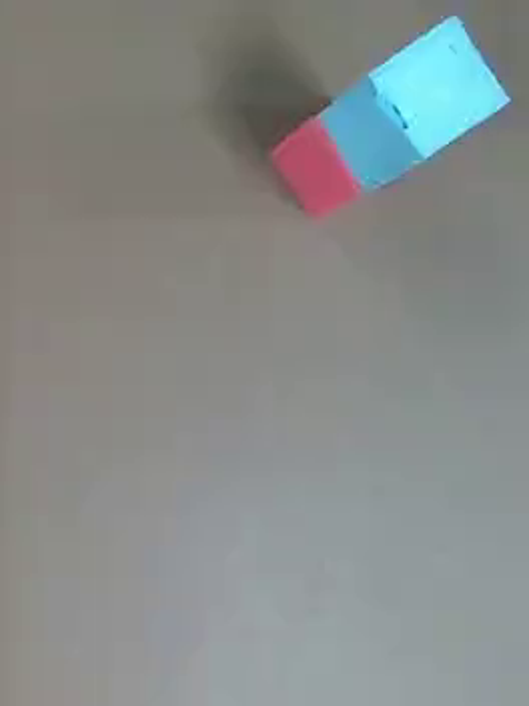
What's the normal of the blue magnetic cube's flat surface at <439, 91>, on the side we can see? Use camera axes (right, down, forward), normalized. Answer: (0.27, 0.03, -0.96)
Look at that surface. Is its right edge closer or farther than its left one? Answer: farther
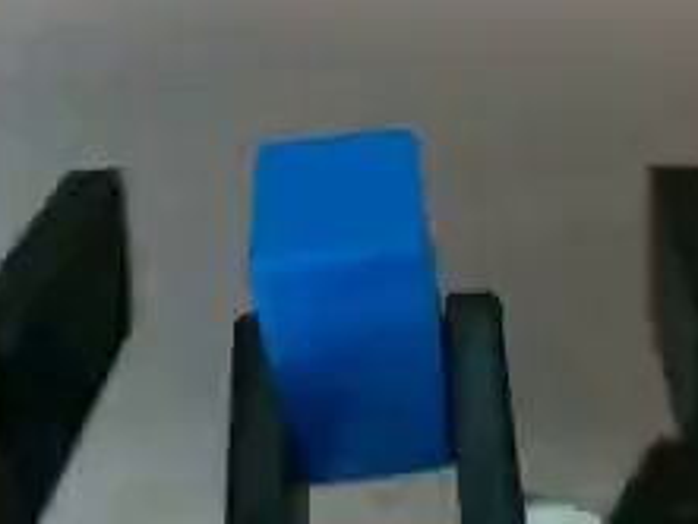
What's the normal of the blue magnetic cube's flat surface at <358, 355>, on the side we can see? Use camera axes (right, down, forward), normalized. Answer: (0.08, 0.62, -0.78)
